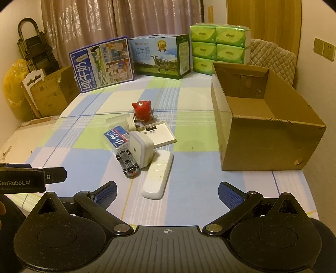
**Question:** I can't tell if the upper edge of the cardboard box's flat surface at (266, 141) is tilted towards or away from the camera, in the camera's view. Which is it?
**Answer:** towards the camera

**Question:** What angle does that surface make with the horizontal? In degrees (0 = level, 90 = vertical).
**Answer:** 89°

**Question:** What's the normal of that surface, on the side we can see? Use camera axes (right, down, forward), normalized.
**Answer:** x=-0.16, y=0.65, z=-0.74

